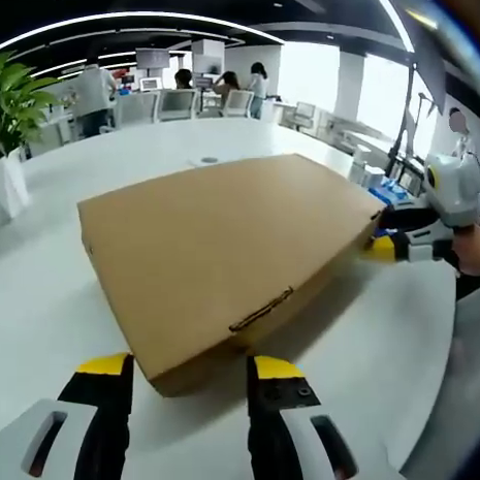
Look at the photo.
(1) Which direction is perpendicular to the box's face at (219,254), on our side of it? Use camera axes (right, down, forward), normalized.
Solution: (0.17, -0.72, -0.67)
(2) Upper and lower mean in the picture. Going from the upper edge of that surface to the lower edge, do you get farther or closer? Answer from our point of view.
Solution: closer
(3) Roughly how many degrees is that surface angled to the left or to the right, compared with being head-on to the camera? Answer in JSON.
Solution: {"direction": "right", "degrees": 8}
